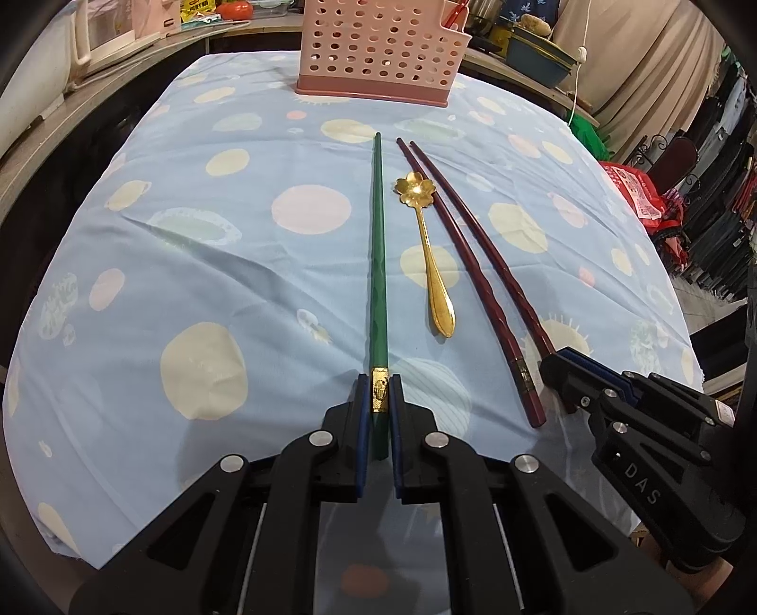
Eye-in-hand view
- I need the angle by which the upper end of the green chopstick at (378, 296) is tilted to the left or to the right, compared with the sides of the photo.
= 0 degrees
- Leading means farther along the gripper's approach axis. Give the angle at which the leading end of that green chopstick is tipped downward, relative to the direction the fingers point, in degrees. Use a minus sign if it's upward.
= -46
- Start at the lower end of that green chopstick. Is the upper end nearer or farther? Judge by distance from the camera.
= farther
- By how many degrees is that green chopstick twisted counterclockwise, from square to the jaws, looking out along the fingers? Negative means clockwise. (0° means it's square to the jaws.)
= 0
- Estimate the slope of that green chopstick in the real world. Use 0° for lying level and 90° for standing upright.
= 1 degree
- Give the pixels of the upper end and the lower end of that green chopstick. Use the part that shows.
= (377, 133) and (379, 459)
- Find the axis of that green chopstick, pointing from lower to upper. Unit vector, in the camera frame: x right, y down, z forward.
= x=-0.01, y=-0.88, z=0.48
